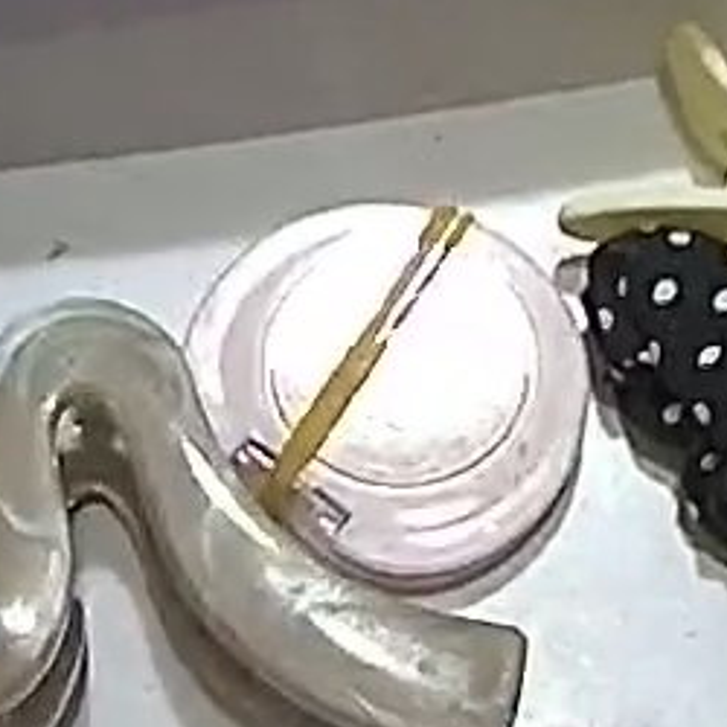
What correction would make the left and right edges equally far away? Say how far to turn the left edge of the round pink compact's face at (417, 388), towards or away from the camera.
Turn it away from the camera by 1 deg.

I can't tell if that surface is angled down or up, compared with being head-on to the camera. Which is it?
Up.

